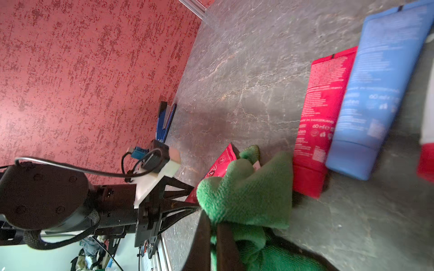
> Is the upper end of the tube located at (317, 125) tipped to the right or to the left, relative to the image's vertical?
Right
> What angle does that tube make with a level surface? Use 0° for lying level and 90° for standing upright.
8 deg
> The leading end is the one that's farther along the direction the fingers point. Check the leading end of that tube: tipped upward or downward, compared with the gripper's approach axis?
Up
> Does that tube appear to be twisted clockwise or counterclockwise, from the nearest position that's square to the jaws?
CW
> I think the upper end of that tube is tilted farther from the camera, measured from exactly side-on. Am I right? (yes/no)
Yes
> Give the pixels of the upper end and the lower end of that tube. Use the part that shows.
(333, 48) and (303, 194)
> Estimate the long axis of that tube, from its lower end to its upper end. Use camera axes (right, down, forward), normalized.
[0.35, -0.91, 0.21]
